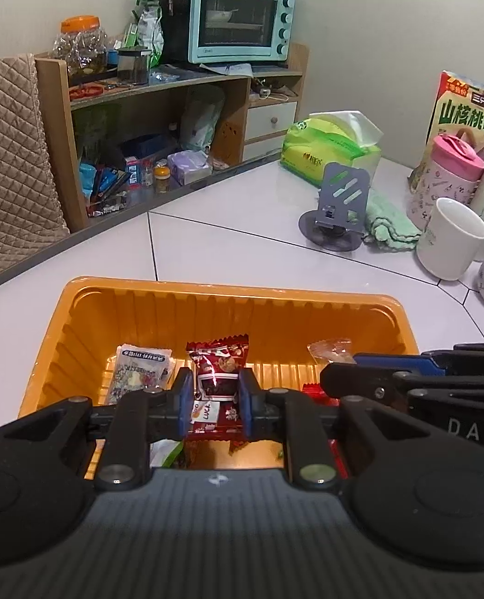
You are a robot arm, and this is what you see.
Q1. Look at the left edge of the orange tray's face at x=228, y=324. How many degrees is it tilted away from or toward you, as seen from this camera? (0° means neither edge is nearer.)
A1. Toward by 1 degree.

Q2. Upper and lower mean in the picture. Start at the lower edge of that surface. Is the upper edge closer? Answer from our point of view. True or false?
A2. True.

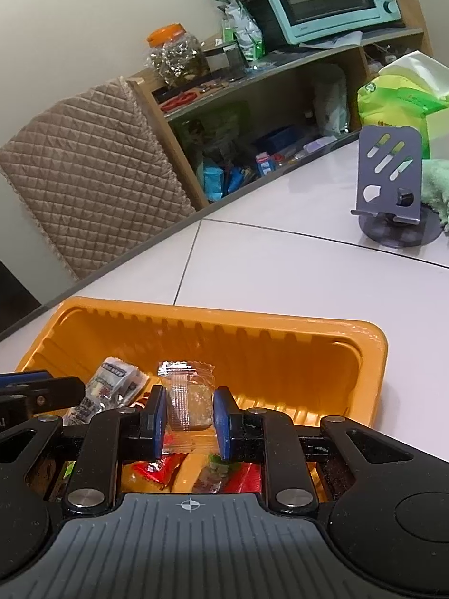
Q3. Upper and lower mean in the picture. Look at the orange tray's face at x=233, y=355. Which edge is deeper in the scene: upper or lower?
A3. Lower.

